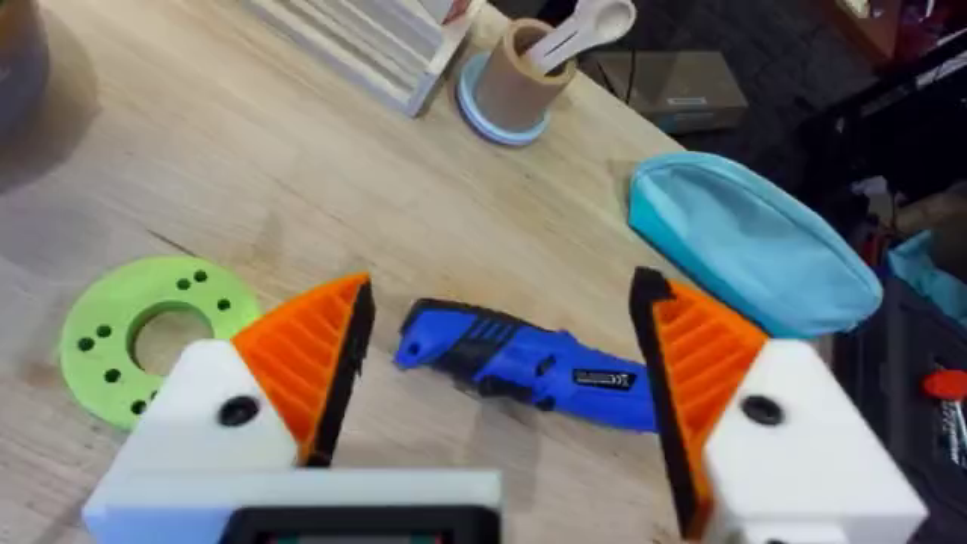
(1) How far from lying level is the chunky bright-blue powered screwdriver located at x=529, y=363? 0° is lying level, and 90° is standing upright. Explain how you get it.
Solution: Ends: left x=404, y=320; right x=660, y=408
Axis, right to left (right, down, forward): [-0.90, -0.35, -0.25]
Up: [0.43, -0.30, -0.85]
Result: 4°
